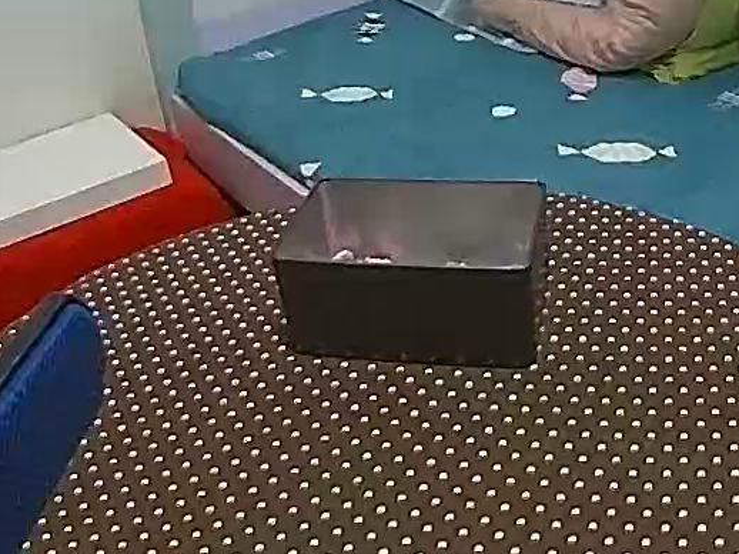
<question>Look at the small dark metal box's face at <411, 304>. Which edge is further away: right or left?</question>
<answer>Left</answer>
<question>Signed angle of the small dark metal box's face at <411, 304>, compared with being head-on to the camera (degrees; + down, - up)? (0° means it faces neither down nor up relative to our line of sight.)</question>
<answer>38</answer>
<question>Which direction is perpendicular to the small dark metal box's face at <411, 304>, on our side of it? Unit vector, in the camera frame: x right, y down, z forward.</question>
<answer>x=-0.25, y=0.57, z=-0.78</answer>
